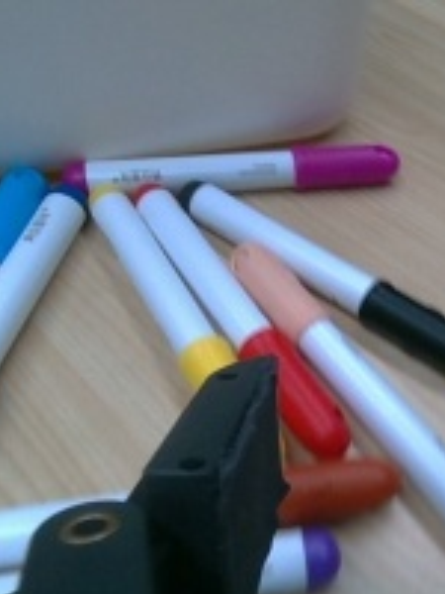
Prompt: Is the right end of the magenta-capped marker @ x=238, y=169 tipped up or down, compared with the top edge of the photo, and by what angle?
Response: Up by 2°

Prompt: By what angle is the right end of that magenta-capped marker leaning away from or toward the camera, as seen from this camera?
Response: Away from the camera by 7°

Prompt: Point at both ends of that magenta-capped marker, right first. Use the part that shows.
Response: x=399, y=165 and x=63, y=174

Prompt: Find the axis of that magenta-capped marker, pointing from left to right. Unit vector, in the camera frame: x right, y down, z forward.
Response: (0.99, -0.09, 0.07)

